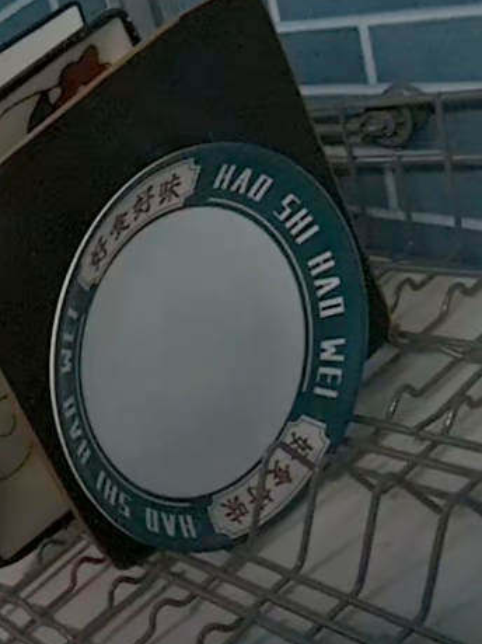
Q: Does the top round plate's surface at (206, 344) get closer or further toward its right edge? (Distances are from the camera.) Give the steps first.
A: Normal (right, down, forward): [0.60, 0.08, -0.80]
Result: Further.
